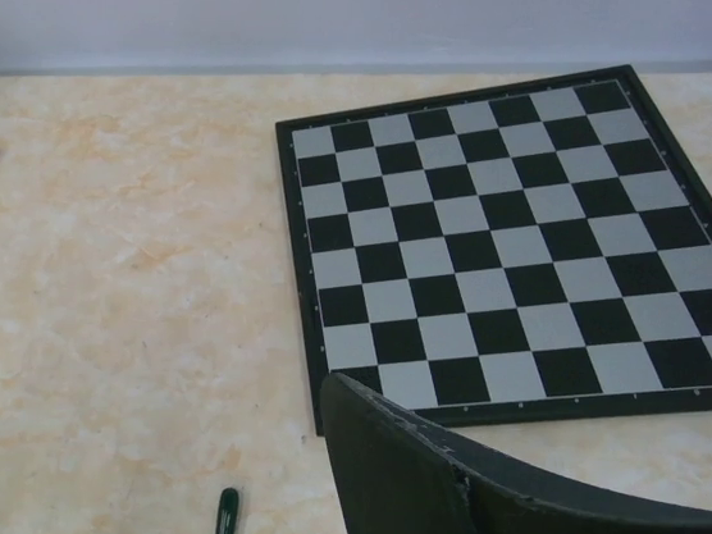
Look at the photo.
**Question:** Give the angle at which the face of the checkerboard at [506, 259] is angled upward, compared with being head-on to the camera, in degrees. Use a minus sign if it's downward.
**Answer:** 33

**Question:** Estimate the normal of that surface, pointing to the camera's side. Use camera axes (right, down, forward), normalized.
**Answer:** (0.06, -0.53, -0.85)

